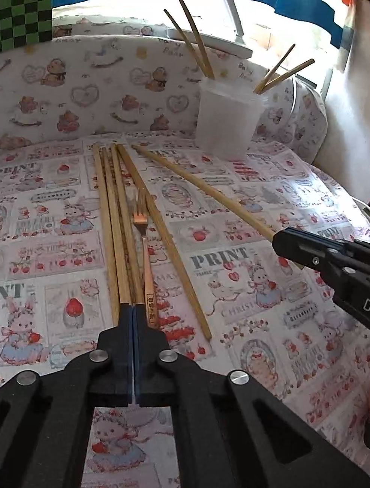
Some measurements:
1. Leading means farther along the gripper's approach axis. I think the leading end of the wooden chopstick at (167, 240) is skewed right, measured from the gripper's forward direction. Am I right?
No
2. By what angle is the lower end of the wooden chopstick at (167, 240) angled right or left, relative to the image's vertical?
25° right
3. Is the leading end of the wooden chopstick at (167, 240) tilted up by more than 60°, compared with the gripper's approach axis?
No
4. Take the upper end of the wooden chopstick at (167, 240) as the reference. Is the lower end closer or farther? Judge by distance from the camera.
Closer
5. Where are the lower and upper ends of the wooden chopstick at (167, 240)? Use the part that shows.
(209, 340) and (119, 143)
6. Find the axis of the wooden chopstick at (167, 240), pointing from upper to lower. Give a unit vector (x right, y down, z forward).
[0.39, 0.76, -0.53]
